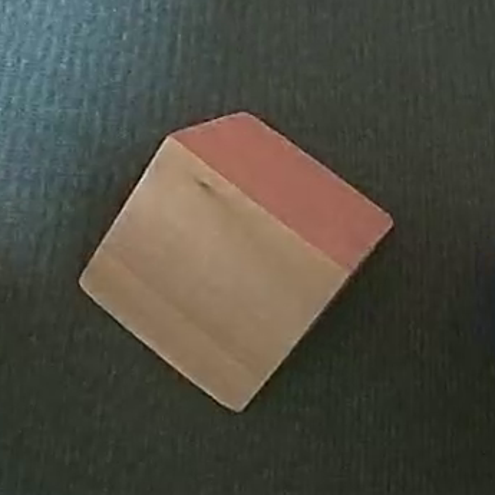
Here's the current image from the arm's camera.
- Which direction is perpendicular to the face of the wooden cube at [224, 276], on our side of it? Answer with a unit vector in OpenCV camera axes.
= [-0.43, 0.37, -0.82]
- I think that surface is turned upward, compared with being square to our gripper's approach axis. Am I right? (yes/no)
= yes
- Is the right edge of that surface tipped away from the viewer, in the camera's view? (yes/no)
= no
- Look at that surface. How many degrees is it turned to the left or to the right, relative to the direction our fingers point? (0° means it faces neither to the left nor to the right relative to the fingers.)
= left by 29°
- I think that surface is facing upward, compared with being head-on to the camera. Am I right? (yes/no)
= no
